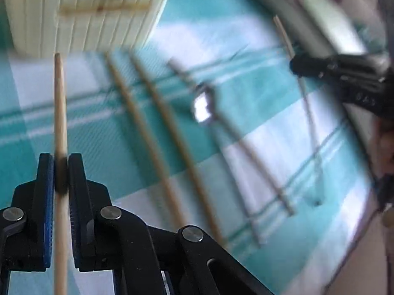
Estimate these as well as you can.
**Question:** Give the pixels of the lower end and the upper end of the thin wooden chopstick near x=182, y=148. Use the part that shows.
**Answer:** x=223, y=247 and x=131, y=52

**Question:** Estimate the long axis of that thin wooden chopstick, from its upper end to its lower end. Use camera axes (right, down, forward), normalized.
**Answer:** [0.46, 0.87, -0.16]

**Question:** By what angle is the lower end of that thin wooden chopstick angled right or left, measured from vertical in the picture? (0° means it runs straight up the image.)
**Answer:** 25° right.

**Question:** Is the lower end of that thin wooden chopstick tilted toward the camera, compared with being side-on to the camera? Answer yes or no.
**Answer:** Yes.

